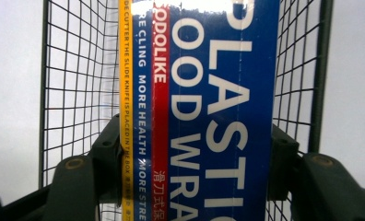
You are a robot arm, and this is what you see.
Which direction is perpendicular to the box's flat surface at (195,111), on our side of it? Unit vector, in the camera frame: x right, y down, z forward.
(0.03, 0.16, -0.99)
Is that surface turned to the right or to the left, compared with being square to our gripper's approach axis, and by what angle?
2 degrees to the left
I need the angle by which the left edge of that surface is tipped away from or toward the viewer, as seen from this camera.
5 degrees toward the viewer
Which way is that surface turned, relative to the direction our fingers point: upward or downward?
upward
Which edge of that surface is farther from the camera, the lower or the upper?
the lower edge
